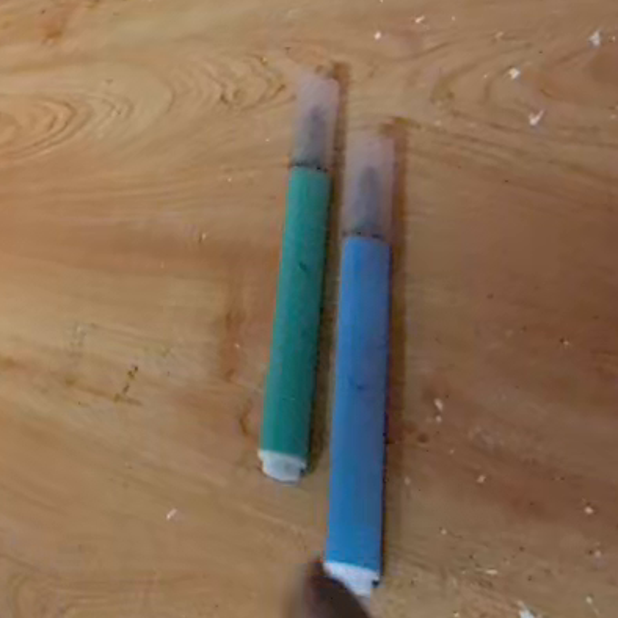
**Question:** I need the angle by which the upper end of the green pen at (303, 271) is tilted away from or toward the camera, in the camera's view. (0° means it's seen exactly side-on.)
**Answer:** 20° away from the camera.

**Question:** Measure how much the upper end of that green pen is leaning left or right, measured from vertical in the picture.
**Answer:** 6° right.

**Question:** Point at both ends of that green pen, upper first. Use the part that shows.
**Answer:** (323, 72) and (281, 482)

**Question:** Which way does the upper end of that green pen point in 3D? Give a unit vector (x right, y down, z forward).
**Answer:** (0.13, -0.95, 0.30)

